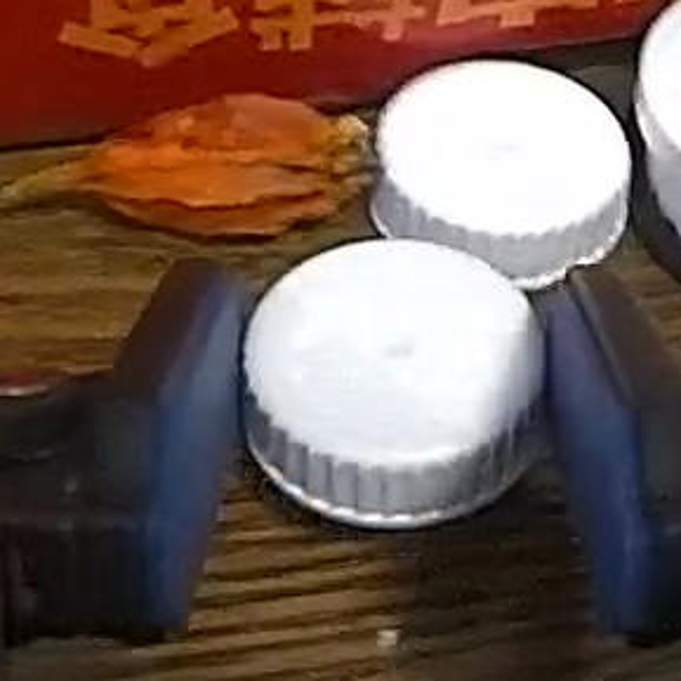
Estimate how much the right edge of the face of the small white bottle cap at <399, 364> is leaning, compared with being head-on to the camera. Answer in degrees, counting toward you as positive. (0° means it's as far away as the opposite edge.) -3
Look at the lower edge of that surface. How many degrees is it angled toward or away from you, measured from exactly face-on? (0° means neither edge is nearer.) 36° toward me
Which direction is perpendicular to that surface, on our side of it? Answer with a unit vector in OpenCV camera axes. x=0.02, y=-0.60, z=-0.80
